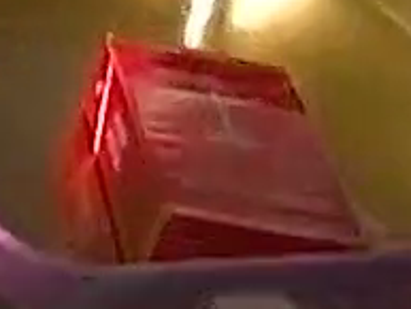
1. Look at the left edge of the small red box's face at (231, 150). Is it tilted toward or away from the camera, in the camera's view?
Toward the camera.
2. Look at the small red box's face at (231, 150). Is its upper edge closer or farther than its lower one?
Farther.
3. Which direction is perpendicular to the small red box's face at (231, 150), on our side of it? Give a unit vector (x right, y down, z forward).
(0.30, -0.84, -0.46)
